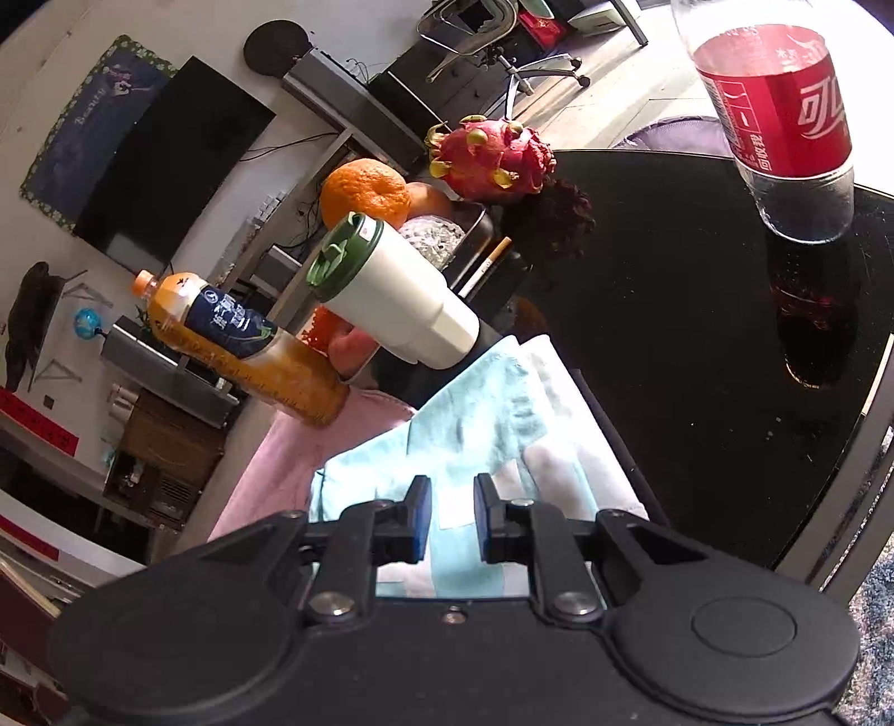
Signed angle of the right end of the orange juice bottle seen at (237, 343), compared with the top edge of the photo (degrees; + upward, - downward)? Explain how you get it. Ends: right (341, 407); left (137, 276)
Result: -33
